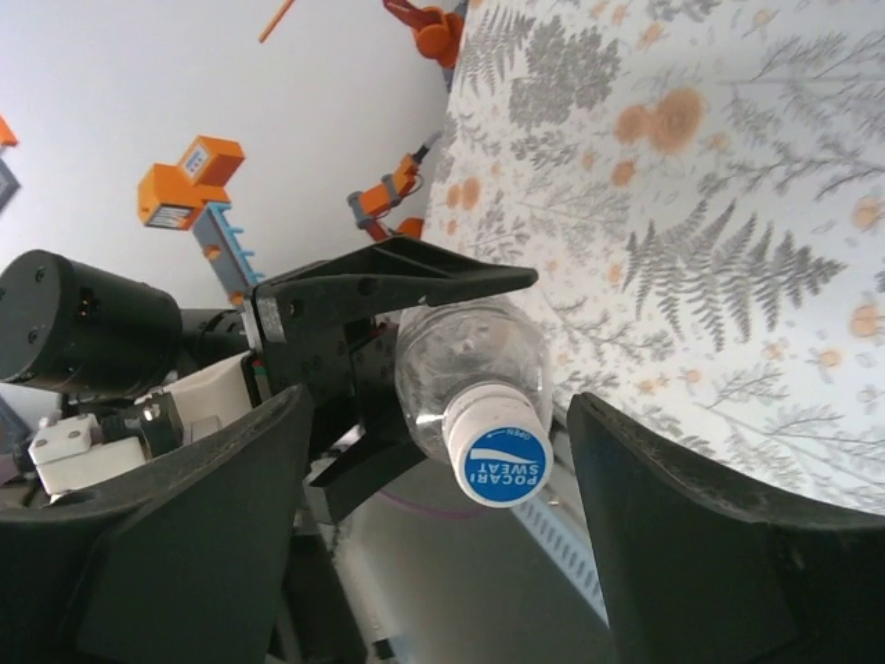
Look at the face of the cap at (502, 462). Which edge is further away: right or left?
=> The right edge
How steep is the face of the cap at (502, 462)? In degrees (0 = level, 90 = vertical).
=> 67°
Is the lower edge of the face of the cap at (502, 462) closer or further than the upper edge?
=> Further
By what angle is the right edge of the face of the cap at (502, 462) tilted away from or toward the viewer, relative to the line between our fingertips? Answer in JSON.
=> {"direction": "away", "degrees": 5}
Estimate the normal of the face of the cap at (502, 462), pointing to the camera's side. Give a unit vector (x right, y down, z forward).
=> [0.08, 0.27, -0.96]
